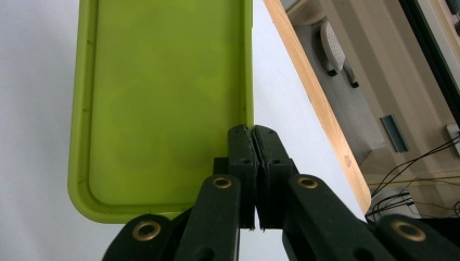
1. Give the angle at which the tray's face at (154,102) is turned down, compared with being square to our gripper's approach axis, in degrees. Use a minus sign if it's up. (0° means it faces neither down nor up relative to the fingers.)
-22
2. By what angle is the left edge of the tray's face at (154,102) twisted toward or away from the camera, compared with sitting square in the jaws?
6° toward the camera
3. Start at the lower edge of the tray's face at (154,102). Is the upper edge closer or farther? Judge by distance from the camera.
farther
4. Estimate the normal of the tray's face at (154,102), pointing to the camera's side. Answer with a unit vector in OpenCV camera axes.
x=0.11, y=-0.08, z=-0.99
